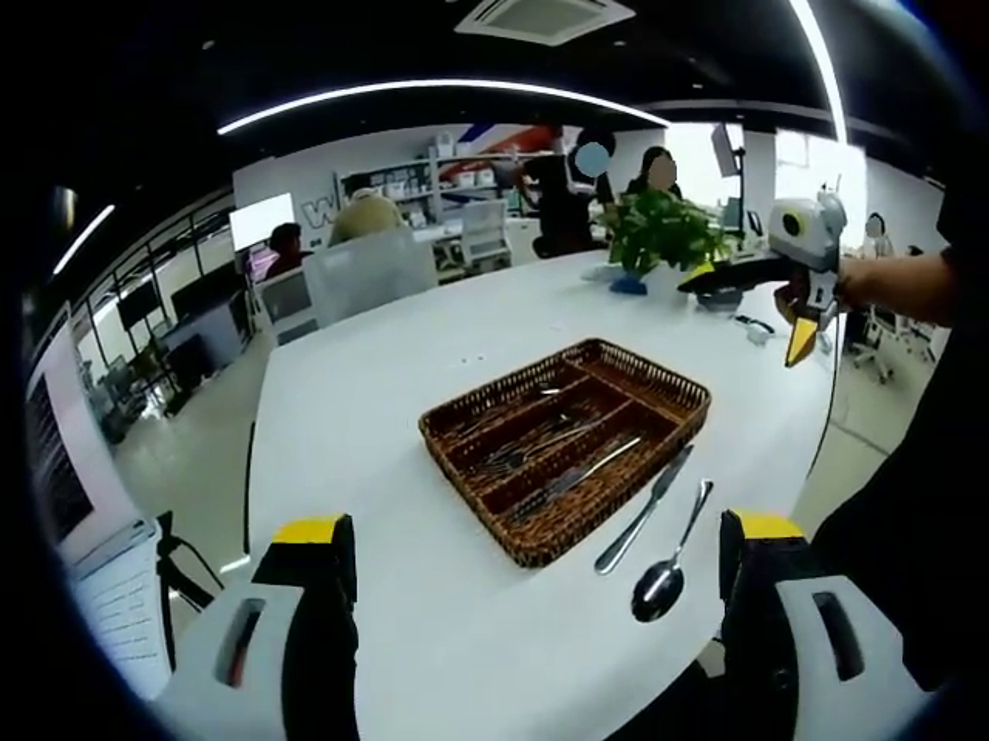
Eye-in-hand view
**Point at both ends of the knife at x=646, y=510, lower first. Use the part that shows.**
x=599, y=573 and x=688, y=443

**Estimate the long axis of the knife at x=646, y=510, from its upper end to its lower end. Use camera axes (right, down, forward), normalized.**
x=-0.72, y=0.44, z=-0.53

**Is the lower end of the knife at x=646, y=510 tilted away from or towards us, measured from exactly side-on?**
towards

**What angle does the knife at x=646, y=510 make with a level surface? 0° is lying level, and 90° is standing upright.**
0 deg

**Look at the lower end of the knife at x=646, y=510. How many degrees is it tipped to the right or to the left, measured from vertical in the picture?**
34 deg left

